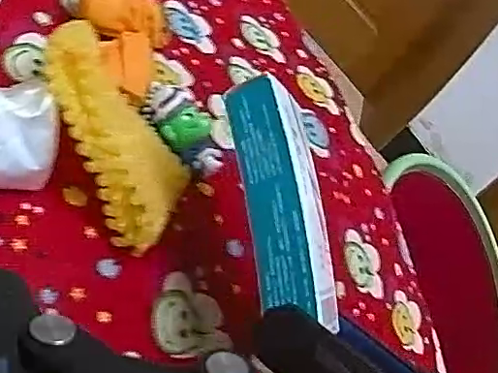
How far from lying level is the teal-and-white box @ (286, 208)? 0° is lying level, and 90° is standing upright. 12°
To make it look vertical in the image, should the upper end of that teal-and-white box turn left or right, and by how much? turn it right by 11°
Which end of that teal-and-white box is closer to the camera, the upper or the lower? lower
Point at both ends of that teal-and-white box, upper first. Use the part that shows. (254, 78) and (304, 340)
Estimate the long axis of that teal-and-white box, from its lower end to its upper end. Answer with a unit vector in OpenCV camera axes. [-0.24, -0.94, 0.23]
